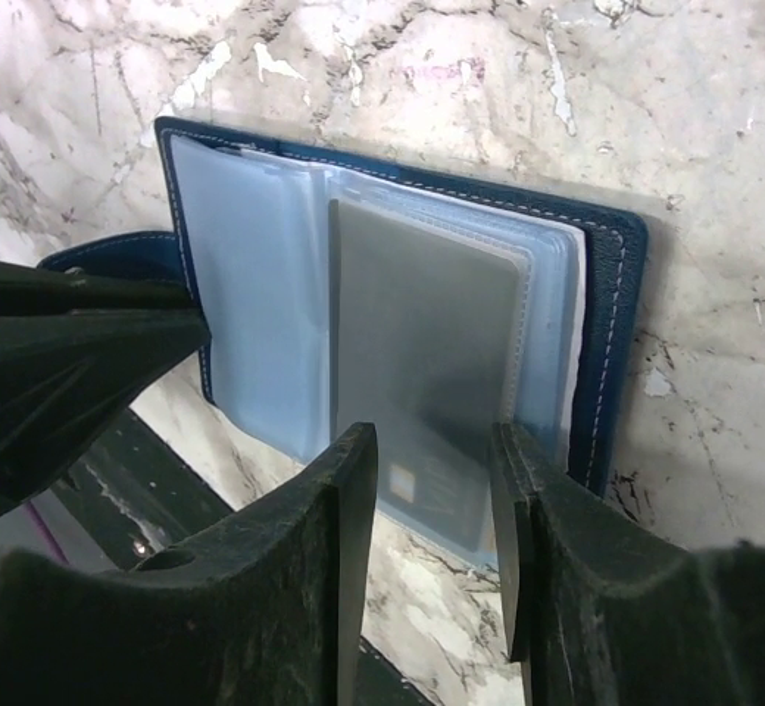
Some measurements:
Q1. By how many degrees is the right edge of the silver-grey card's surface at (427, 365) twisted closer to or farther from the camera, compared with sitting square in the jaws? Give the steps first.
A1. Normal (right, down, forward): [-0.69, 0.31, -0.65]
Line between the fingertips: [0.99, -0.01, -0.12]
Result: 38° closer

